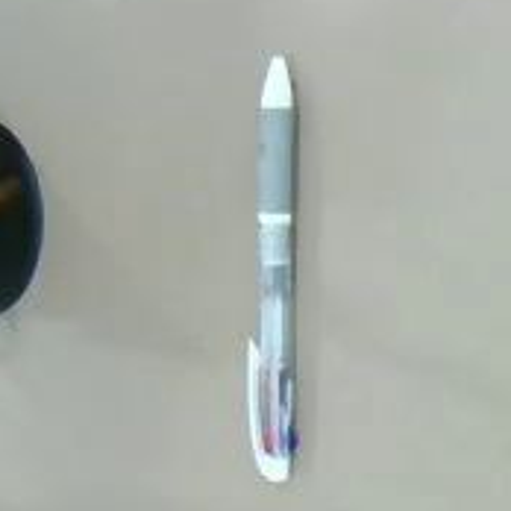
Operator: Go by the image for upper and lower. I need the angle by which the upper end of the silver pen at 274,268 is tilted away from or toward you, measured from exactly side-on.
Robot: 11° toward me
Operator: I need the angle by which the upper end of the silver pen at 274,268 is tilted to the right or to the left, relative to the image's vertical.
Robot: 1° to the right
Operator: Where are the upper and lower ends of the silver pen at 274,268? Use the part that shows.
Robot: 283,57 and 274,480
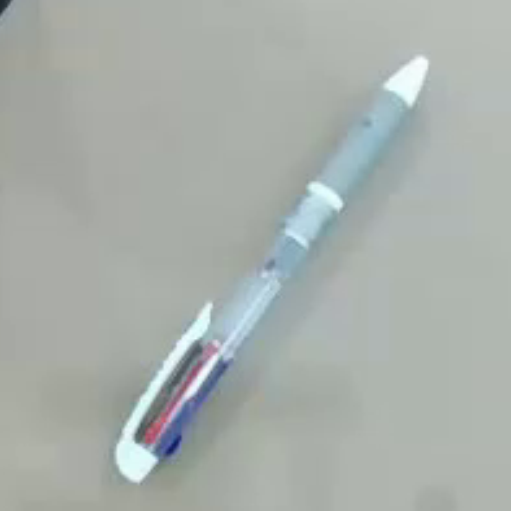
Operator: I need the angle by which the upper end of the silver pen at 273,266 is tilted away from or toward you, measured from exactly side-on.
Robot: 13° away from me
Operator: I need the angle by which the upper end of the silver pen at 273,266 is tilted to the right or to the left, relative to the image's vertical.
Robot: 37° to the right
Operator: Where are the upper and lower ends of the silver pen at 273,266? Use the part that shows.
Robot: 429,62 and 120,473
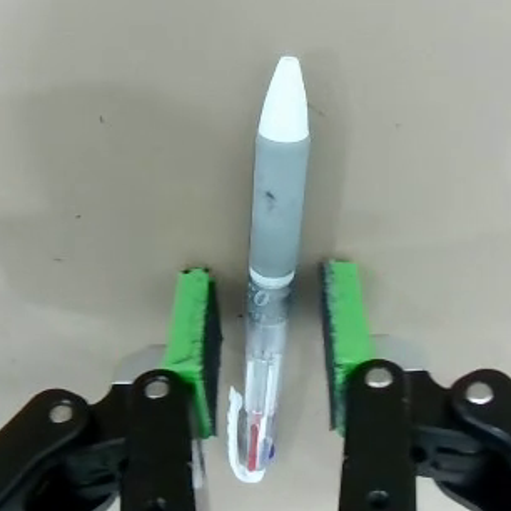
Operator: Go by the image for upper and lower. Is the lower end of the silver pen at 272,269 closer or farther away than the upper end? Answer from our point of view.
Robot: farther away
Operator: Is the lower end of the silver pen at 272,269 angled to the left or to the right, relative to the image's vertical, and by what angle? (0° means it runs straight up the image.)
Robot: 5° to the left
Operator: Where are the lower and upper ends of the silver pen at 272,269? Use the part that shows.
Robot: 251,480 and 291,57
